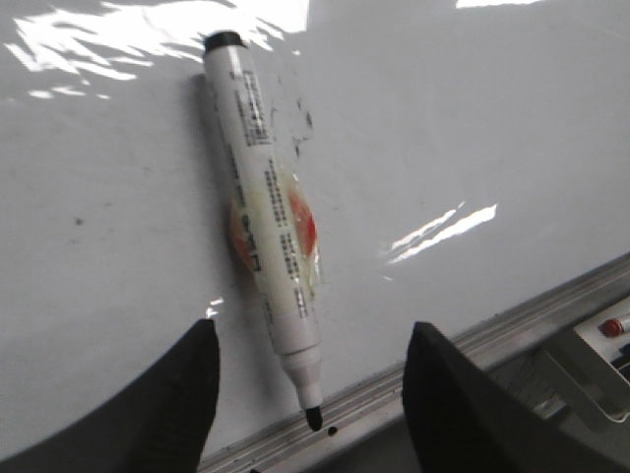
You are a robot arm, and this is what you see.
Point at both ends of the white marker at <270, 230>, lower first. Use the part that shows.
<319, 429> and <222, 32>
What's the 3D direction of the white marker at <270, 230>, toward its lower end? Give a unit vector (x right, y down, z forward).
(0.24, 0.97, 0.05)
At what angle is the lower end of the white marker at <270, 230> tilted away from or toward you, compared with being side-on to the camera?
1° away.
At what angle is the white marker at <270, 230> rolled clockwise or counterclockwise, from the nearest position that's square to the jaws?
17° CCW.
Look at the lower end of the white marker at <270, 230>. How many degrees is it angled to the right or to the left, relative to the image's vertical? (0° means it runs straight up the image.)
14° right.
